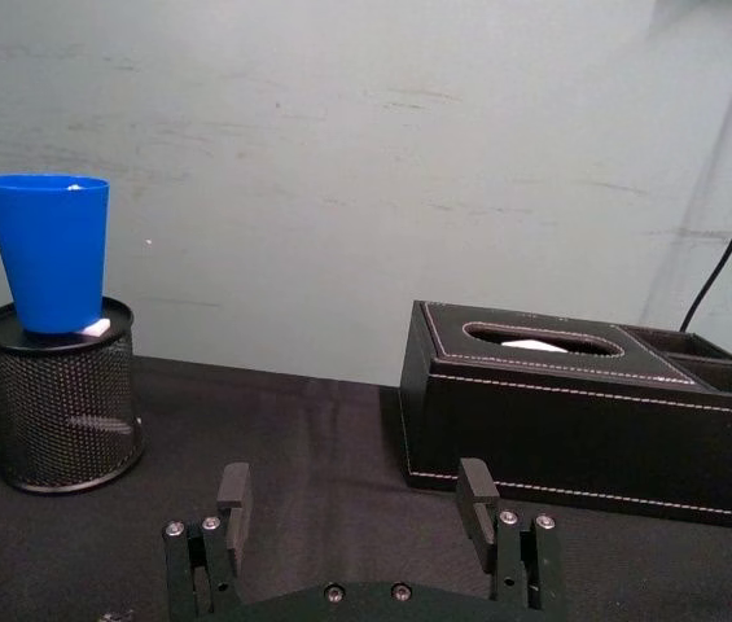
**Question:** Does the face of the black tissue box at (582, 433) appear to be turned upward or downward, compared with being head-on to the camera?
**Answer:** Down

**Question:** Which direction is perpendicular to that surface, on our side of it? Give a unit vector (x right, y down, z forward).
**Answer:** [0.02, 0.34, -0.94]

